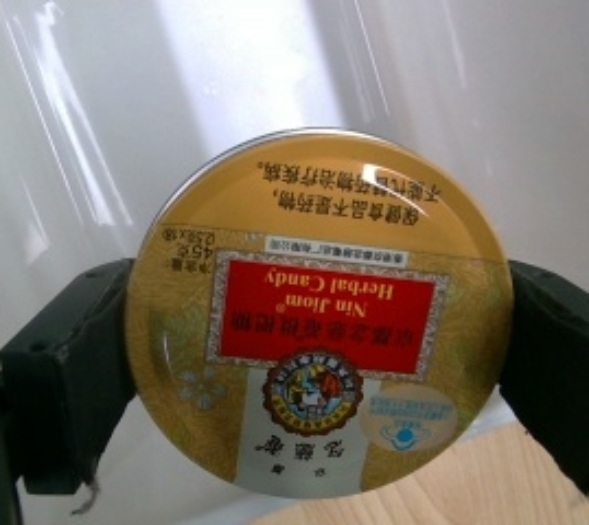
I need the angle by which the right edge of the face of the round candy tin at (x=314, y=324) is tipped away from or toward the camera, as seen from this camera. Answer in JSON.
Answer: {"direction": "away", "degrees": 6}
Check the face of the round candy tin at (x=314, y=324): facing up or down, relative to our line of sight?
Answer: Down
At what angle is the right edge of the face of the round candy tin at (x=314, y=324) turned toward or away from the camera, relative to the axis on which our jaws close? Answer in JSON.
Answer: {"direction": "away", "degrees": 1}
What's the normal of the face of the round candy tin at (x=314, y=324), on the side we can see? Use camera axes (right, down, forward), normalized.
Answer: [0.06, 0.23, -0.97]
